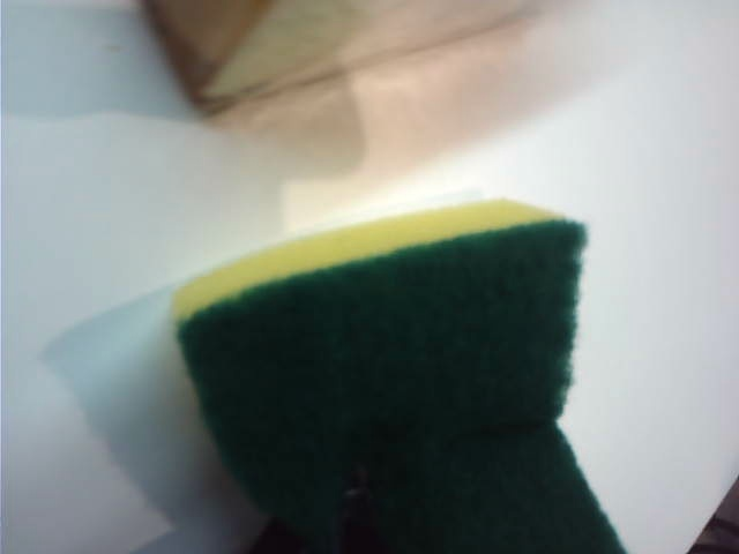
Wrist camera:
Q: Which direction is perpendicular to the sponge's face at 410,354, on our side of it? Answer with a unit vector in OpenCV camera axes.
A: x=0.34, y=0.11, z=-0.93
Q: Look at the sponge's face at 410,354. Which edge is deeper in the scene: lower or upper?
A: the lower edge
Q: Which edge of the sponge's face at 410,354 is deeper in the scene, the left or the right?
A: the right edge
